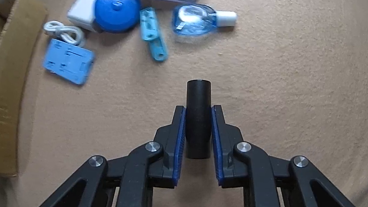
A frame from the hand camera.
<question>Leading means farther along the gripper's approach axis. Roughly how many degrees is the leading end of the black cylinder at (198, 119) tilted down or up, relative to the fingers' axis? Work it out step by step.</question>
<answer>Ends: upper (198, 79); lower (198, 158)
Axis, lower to upper (right, down, forward): [0.00, -1.00, 0.01]
Fingers: [0.07, -0.46, 0.89]
Result: 62° up</answer>
